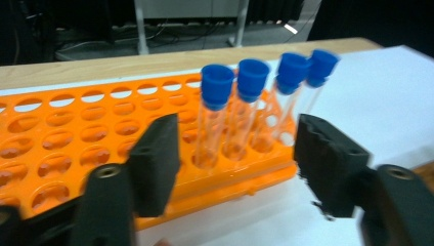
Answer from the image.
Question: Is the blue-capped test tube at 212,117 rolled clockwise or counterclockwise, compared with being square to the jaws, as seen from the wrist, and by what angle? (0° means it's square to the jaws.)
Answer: 8° clockwise.

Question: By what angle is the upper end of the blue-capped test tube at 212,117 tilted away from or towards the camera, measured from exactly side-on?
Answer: 53° towards the camera.

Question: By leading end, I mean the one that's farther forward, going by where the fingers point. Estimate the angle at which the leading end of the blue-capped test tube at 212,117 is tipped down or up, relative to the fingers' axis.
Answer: 58° down.

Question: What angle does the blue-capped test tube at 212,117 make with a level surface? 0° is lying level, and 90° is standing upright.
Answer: 82°.

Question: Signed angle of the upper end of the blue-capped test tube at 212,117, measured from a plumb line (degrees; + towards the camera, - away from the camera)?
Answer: 8

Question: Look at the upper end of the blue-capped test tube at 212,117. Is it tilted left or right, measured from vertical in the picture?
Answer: Right.

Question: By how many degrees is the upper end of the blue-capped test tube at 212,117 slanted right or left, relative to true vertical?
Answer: 1° right.

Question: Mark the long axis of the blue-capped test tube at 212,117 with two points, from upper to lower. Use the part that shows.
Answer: 220,64 and 203,169

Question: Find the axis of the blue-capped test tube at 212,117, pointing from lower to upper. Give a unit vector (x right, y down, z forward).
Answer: (0.12, -0.63, -0.77)

